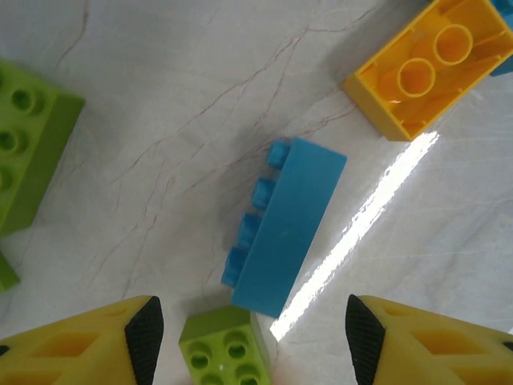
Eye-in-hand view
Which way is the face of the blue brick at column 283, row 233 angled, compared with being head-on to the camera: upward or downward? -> downward
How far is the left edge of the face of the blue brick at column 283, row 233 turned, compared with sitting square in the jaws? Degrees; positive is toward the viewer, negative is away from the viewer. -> 0
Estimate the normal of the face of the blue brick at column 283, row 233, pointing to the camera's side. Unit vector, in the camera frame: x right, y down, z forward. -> (0.01, 0.15, -0.99)
